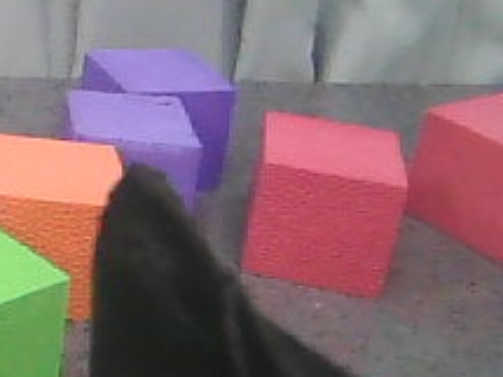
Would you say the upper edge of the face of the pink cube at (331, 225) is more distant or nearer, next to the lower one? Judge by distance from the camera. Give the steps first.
Normal (right, down, forward): x=-0.03, y=0.44, z=-0.90
Result: nearer
